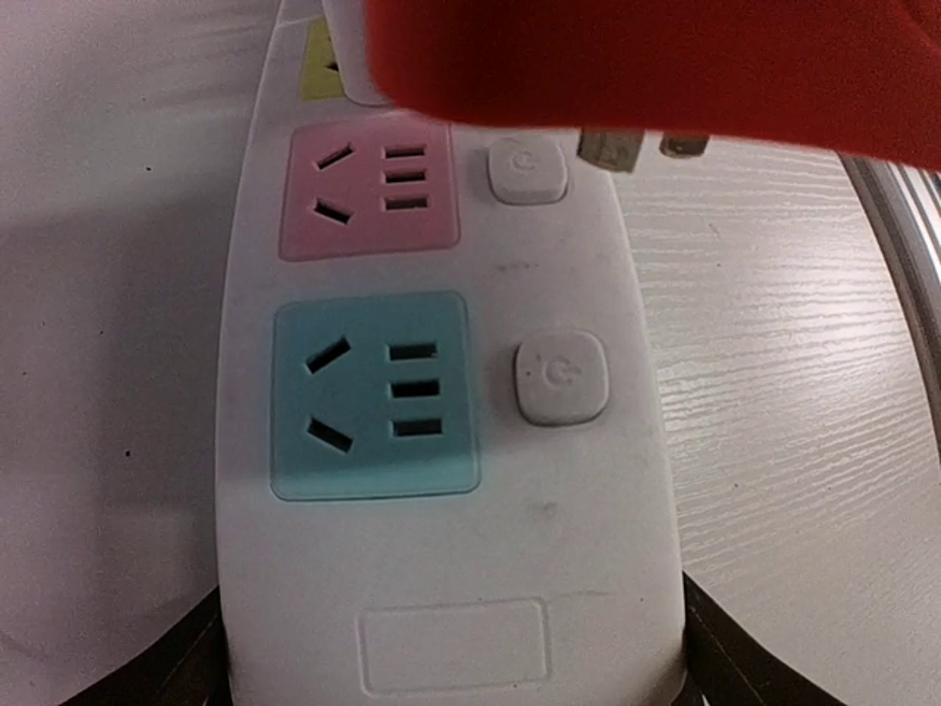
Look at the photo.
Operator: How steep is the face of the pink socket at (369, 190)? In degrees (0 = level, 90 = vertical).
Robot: 10 deg
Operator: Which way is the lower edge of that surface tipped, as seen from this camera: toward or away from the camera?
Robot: Toward the camera
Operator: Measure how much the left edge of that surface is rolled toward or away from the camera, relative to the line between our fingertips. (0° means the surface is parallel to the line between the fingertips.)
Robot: 0 deg
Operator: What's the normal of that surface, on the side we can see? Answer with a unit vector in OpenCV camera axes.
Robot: [0.03, -0.29, -0.96]
